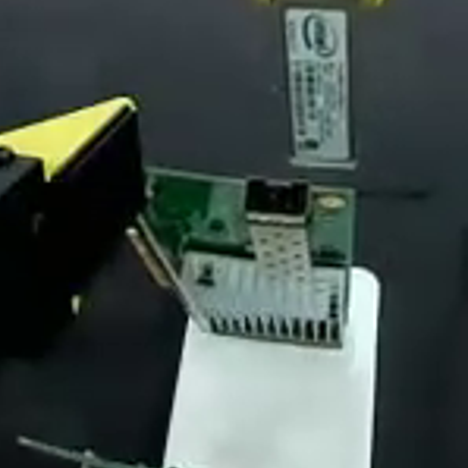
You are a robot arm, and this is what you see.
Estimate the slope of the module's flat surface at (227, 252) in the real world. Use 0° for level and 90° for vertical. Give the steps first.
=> Normal (right, down, forward): (-0.14, 0.87, -0.48)
Up: (-0.12, -0.40, -0.91)
Result: 84 degrees
